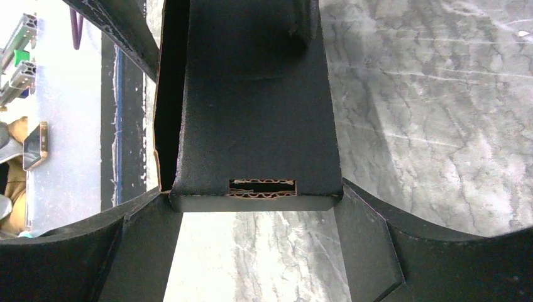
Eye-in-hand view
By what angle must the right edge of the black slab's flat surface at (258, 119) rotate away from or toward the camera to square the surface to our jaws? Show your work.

Normal (right, down, forward): x=0.17, y=-0.33, z=-0.93
Line between the fingertips: x=1.00, y=0.00, z=-0.02
Result: turn it 11° toward the camera

